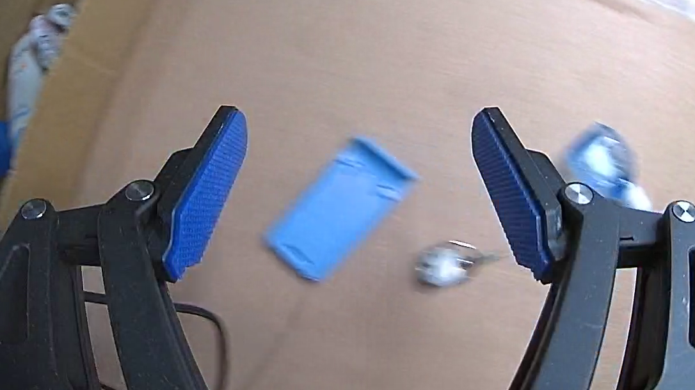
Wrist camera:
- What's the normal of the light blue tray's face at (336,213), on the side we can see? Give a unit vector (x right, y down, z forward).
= (-0.16, -0.04, -0.99)
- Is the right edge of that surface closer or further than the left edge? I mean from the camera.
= closer
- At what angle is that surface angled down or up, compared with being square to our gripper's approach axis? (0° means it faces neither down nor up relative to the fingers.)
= up by 44°
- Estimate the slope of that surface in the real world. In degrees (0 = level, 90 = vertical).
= 1°
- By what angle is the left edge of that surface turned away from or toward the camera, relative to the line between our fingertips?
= away by 8°
